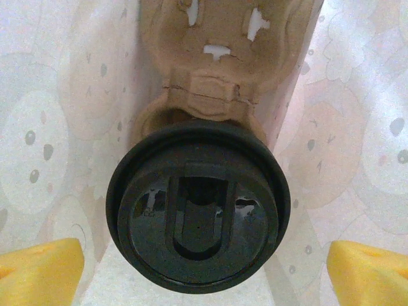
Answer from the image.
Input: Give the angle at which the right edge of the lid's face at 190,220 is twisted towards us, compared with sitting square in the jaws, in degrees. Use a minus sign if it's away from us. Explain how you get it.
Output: Normal (right, down, forward): [-0.04, 0.35, -0.93]
Line between the fingertips: [1.00, 0.00, -0.01]
Result: 2
